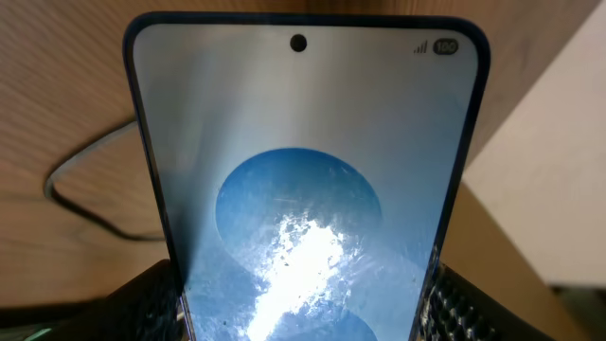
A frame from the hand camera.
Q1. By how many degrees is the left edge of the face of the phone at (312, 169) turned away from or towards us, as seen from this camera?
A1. Away by 1°.

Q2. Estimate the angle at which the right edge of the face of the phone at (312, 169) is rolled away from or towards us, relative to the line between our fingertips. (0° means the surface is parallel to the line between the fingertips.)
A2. Towards by 2°.

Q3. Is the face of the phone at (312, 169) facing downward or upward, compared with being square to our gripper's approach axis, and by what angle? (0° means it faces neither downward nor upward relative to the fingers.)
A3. Up by 3°.

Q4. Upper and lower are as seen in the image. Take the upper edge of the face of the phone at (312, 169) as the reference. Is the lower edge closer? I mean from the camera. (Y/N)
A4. N

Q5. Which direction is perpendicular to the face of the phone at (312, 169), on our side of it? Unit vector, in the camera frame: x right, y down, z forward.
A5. x=-0.05, y=0.39, z=-0.92

